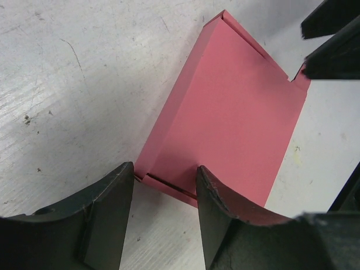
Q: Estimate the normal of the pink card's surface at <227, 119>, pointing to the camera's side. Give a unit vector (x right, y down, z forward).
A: x=0.46, y=0.02, z=-0.89
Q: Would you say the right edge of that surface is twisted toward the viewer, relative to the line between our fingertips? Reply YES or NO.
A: NO
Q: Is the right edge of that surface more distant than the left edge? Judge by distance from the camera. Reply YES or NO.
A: YES
